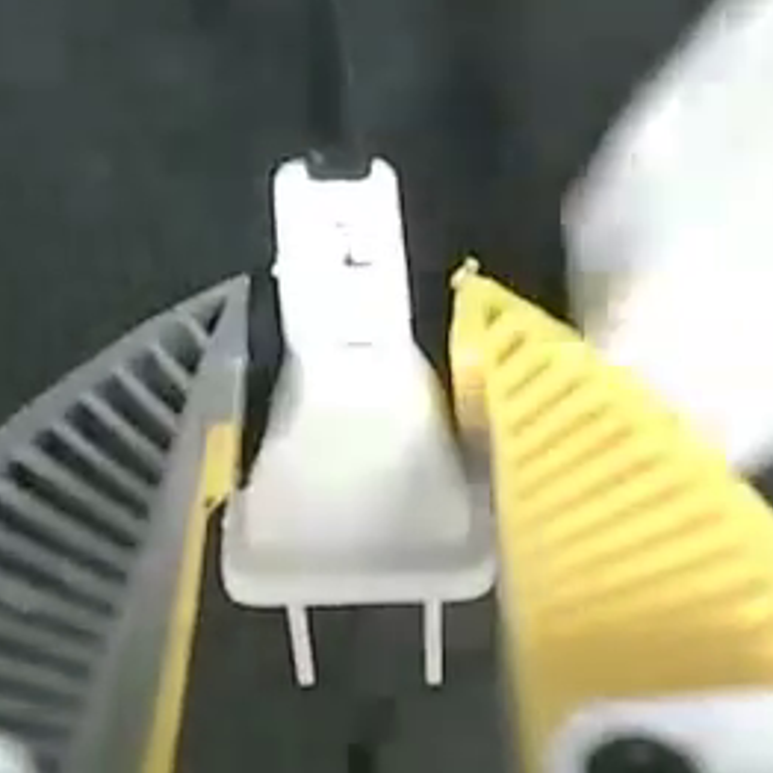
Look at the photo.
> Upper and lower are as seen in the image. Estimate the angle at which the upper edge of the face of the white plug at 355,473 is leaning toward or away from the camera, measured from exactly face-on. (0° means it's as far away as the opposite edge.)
4° away
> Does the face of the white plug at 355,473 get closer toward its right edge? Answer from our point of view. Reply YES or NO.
YES
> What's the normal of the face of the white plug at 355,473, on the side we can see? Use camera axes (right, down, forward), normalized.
[-0.12, -0.14, -0.98]
